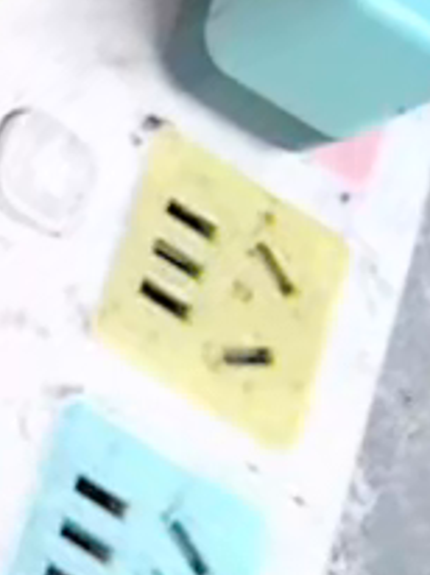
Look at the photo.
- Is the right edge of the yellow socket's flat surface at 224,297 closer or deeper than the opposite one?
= deeper
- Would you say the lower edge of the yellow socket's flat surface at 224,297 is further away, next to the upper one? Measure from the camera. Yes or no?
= no
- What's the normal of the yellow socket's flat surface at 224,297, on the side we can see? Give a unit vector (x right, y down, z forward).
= x=0.53, y=-0.15, z=-0.83
